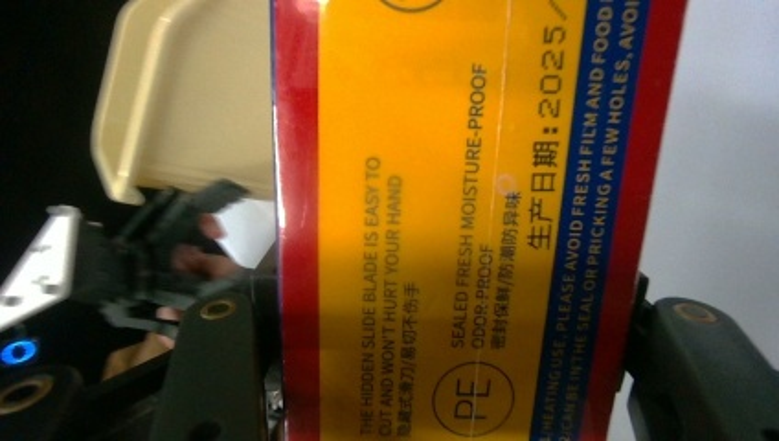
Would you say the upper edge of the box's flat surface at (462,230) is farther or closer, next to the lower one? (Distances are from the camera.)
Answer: closer
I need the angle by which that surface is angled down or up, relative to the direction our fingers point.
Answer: up by 4°
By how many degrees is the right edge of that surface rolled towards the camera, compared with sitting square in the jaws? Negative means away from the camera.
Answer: 1
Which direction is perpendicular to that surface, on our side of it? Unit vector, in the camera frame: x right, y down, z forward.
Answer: [-0.01, 0.22, -0.97]
